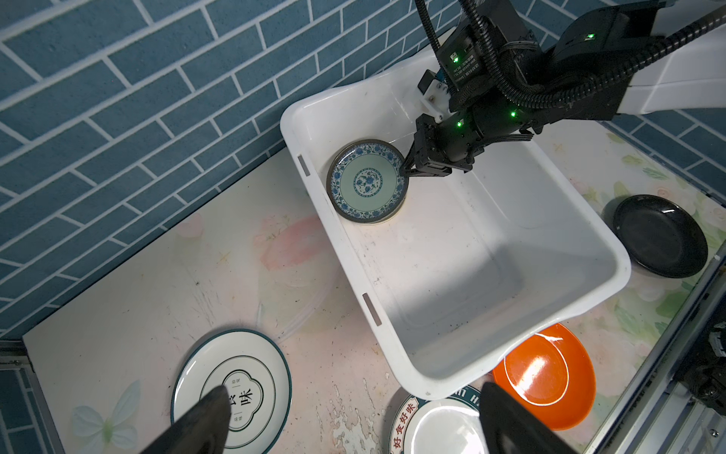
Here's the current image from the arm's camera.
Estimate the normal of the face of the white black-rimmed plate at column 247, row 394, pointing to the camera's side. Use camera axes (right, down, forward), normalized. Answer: x=0.00, y=-0.40, z=-0.92
